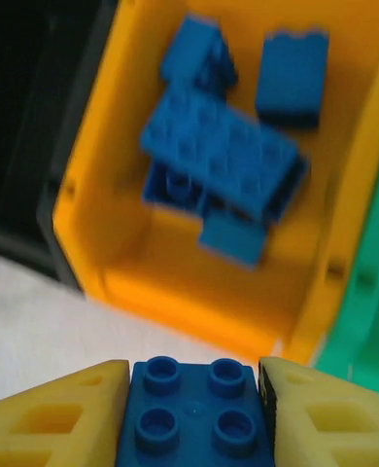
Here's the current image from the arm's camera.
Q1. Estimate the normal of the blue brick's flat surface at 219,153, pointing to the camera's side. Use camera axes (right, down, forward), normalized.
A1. (-0.02, -0.03, -1.00)

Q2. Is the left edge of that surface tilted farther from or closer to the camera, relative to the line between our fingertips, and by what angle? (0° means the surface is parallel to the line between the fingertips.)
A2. Farther from the camera by 1 degree.

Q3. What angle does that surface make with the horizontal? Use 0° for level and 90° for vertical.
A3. 17 degrees.

